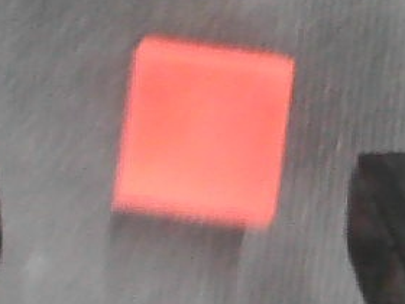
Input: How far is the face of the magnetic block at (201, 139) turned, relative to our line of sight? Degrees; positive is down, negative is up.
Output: 7
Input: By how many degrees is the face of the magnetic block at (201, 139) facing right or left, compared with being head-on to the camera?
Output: left by 1°
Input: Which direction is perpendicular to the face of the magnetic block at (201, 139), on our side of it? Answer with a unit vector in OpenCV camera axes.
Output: [-0.02, 0.14, -0.99]
